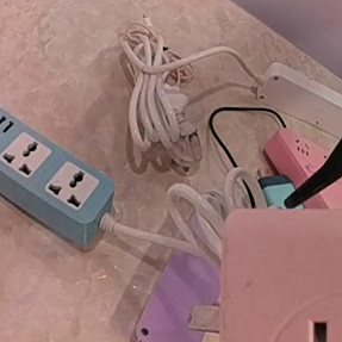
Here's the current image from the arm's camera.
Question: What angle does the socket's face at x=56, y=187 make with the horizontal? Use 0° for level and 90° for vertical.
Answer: 6°

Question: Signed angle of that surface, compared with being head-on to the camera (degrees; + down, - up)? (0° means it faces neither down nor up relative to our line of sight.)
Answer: -34

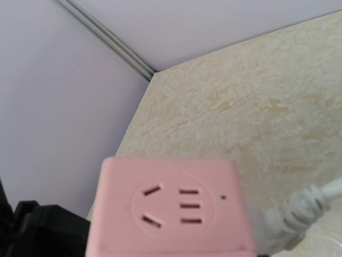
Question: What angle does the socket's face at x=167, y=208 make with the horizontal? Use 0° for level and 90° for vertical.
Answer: 45°

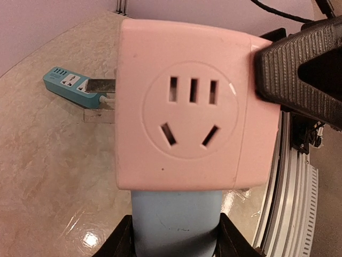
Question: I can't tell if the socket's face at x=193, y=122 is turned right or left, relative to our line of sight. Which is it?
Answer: Right

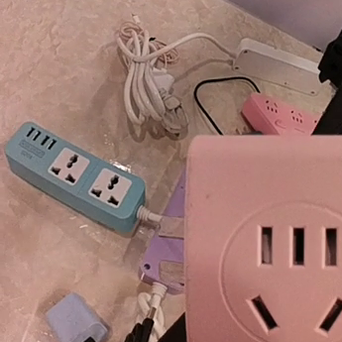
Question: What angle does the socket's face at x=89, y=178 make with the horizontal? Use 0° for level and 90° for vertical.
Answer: 3°

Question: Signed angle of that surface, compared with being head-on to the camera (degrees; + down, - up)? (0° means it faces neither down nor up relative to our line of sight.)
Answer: -31

